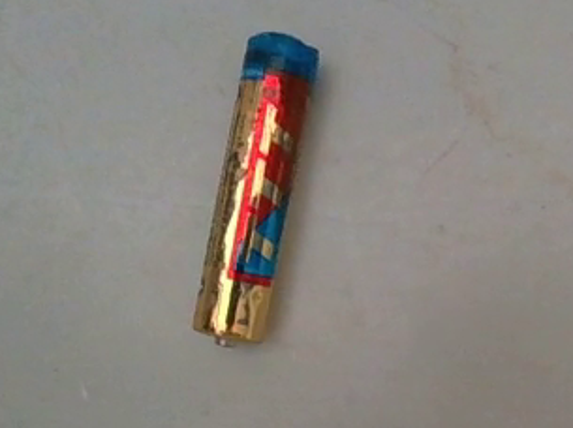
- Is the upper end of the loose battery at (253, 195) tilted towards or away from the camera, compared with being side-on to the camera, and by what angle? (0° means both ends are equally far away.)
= Away from the camera by 5°
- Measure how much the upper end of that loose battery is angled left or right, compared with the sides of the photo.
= Right by 12°
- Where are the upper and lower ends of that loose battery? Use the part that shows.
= (287, 35) and (222, 344)
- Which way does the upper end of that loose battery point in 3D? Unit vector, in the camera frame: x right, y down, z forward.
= (0.23, -0.97, 0.06)
